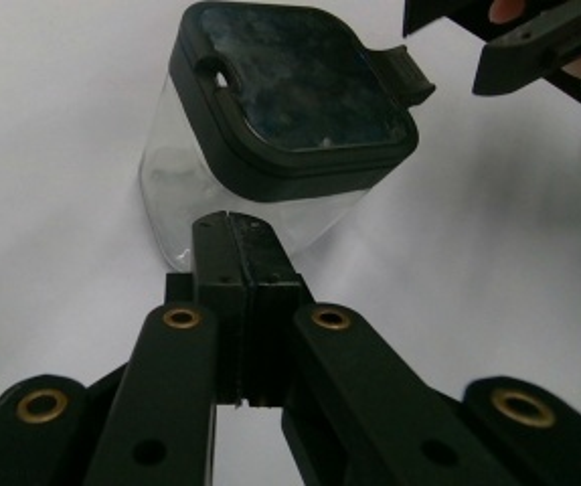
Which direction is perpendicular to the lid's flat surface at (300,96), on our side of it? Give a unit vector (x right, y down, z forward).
x=0.45, y=-0.45, z=-0.77

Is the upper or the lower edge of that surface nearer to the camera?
Lower.

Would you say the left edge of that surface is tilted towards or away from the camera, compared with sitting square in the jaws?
Towards.

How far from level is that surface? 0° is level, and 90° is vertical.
2°.

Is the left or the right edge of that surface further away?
Right.

